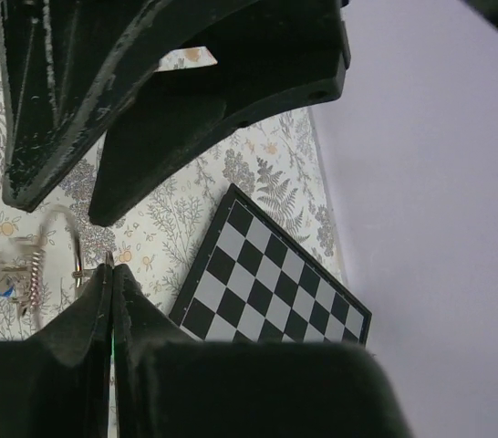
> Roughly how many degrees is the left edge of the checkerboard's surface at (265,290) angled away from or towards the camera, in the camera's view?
Towards by 49°
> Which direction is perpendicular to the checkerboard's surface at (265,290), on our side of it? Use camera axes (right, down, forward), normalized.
[0.72, -0.20, -0.66]
